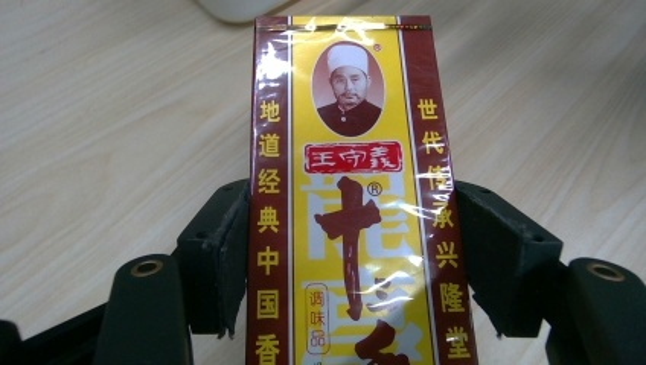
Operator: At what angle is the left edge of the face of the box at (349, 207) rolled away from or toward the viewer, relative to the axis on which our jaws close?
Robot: 2° toward
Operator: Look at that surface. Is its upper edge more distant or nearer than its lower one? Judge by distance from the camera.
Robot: More distant
